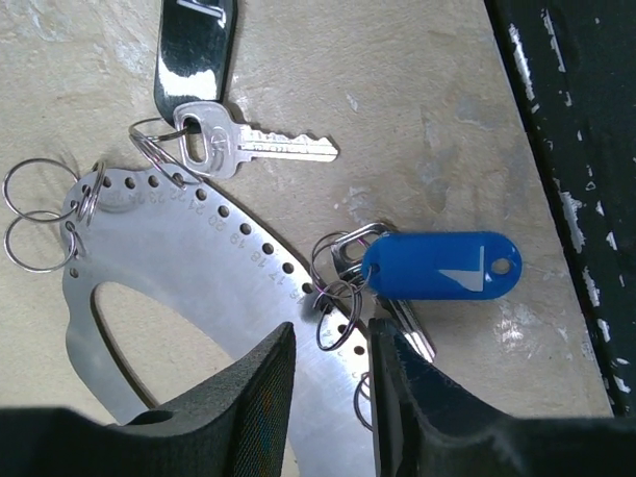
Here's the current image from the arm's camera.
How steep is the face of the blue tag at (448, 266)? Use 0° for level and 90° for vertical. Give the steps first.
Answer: Normal (right, down, forward): (-0.23, 0.26, -0.94)
Up: (-0.31, 0.30, -0.90)
Result: 6 degrees
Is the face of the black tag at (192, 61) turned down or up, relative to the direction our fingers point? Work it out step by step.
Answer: Normal (right, down, forward): (-0.29, 0.37, -0.88)
Fingers: (0.06, -0.72, 0.69)
Result: up
